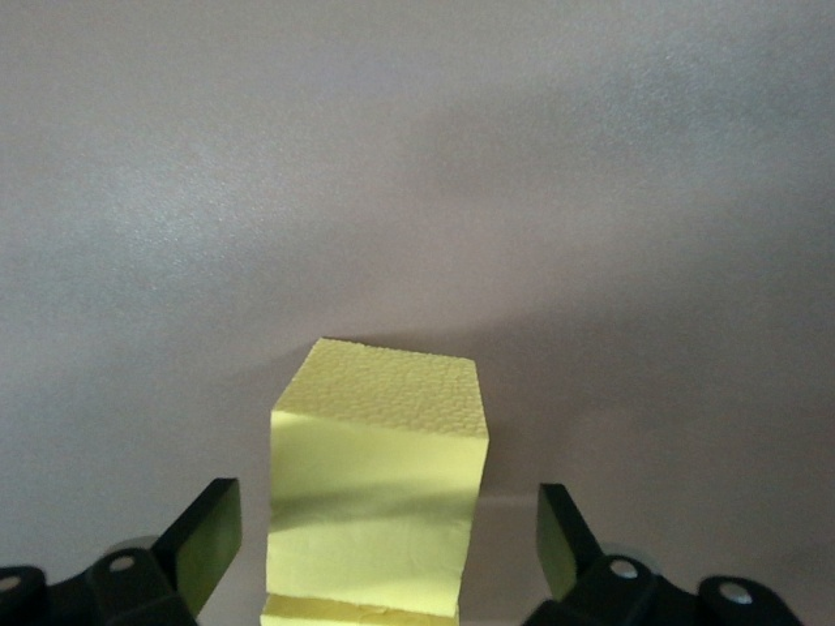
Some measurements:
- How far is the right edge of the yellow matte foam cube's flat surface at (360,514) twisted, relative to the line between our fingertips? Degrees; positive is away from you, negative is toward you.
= -2
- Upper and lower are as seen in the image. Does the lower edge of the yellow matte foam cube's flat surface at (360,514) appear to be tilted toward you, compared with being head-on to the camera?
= Nope
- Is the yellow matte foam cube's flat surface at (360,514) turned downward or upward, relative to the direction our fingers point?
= Downward
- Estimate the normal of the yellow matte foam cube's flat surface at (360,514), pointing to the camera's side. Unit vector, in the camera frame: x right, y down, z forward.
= (-0.03, 0.28, -0.96)
